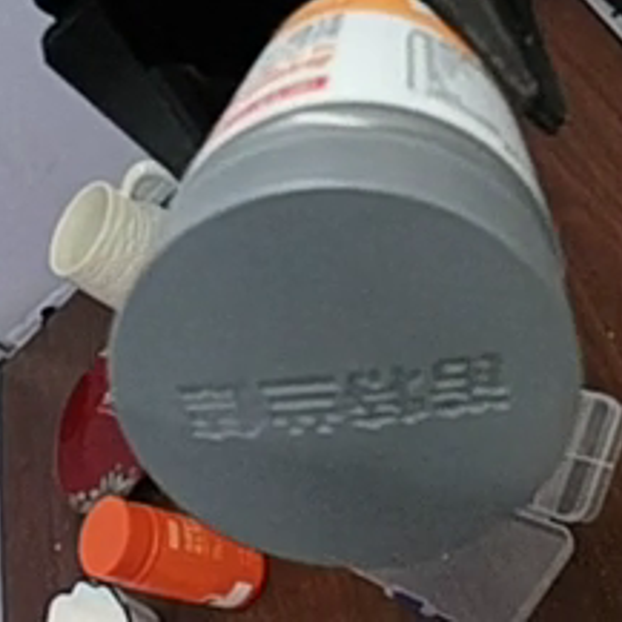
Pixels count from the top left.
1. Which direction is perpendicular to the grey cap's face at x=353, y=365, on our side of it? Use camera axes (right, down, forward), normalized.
(-0.10, 0.51, -0.86)
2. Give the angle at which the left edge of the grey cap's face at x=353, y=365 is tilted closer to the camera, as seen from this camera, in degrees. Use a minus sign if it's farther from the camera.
-4
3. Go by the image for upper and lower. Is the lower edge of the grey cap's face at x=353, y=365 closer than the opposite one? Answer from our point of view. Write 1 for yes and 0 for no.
0
